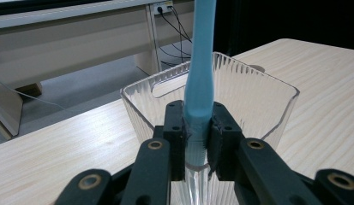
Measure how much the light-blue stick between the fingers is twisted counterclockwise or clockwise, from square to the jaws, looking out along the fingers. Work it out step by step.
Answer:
Ends: lower x=194, y=165; upper x=206, y=0
Axis, upper to lower (right, down, forward): (-0.03, 0.94, 0.34)
Fingers: (0.01, -0.32, 0.95)
Result: 2° CW.
